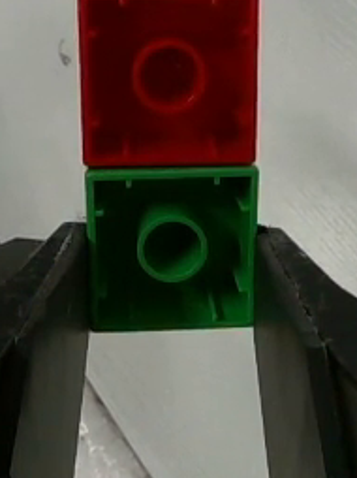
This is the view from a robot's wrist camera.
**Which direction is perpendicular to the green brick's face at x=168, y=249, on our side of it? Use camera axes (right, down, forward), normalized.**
x=0.11, y=0.28, z=-0.95

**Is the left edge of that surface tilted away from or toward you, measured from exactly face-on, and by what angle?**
6° toward

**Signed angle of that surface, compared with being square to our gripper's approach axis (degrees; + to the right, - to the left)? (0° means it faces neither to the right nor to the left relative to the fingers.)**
9

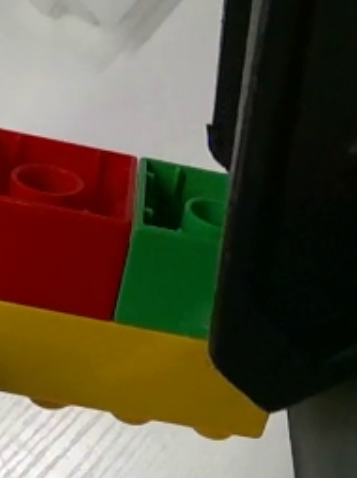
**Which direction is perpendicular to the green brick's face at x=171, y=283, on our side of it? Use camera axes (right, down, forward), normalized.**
x=0.03, y=0.45, z=-0.89

